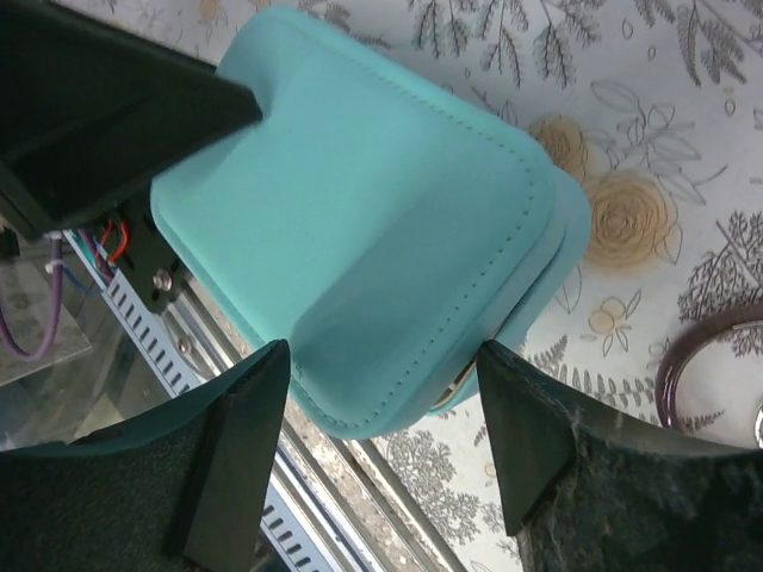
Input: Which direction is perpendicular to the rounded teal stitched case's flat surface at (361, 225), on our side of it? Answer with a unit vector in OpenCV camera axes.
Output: (-0.46, -0.14, -0.88)
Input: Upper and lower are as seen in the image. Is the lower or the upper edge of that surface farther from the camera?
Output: upper
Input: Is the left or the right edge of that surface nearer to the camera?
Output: right
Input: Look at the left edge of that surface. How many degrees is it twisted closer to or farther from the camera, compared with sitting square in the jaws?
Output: 26° farther
